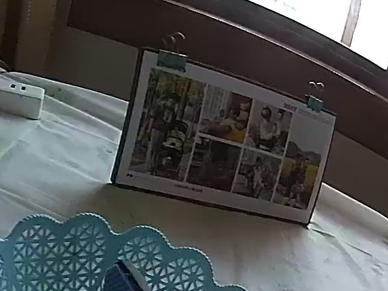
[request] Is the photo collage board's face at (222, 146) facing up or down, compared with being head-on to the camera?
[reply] Down.
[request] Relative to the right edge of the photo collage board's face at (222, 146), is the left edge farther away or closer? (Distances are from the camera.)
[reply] Closer.
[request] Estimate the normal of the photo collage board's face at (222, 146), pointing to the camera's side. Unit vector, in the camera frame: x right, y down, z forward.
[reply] (0.42, 0.17, -0.89)
